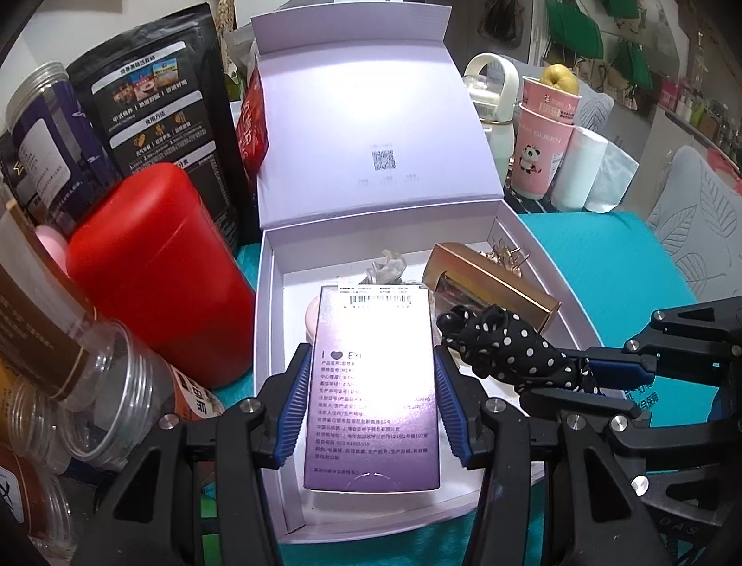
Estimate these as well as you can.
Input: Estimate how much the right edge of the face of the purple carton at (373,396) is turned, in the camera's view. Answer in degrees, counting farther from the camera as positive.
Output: 2
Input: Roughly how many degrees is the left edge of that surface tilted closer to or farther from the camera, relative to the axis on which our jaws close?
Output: 1 degree closer
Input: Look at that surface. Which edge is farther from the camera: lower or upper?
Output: upper
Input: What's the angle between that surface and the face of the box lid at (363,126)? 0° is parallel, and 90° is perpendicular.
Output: 30 degrees
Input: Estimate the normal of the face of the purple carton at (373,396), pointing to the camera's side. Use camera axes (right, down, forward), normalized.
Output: x=0.03, y=-0.55, z=-0.83
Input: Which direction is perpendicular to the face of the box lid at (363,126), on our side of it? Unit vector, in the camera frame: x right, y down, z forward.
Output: x=0.09, y=-0.06, z=-0.99
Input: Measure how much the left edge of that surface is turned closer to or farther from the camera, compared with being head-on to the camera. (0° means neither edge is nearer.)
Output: 5 degrees closer
